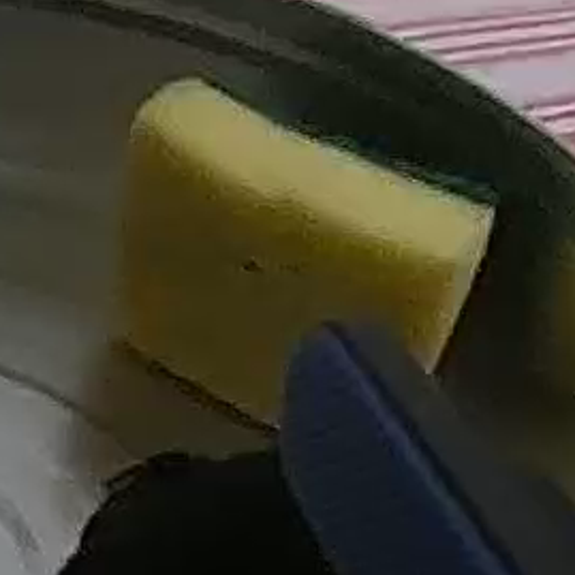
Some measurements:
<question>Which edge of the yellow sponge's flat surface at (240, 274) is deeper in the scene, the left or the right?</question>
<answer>left</answer>
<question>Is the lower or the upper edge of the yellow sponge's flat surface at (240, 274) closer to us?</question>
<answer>upper</answer>
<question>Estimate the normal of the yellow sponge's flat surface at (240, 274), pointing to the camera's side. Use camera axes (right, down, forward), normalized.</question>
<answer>[-0.39, 0.43, -0.81]</answer>
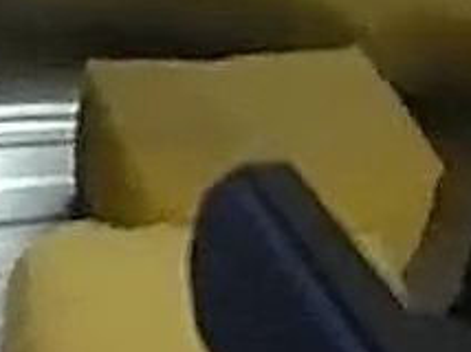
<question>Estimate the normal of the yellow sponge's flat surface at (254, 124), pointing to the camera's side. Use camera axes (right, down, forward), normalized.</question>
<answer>[0.22, -0.79, -0.58]</answer>
